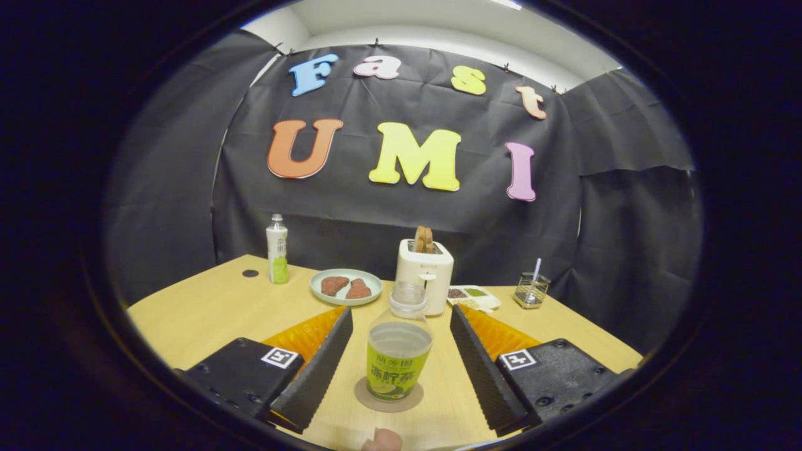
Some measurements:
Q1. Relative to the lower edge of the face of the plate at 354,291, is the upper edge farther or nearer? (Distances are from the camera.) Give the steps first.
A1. Normal (right, down, forward): [0.12, -0.98, -0.17]
Result: Farther.

